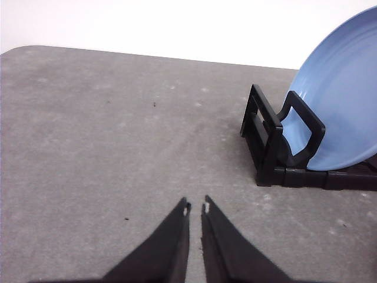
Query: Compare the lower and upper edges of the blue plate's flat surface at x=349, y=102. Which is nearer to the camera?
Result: Lower
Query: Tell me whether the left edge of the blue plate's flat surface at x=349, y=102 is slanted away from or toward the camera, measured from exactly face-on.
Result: Away
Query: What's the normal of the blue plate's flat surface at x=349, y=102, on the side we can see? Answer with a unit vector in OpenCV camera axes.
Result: [-0.90, -0.34, -0.25]
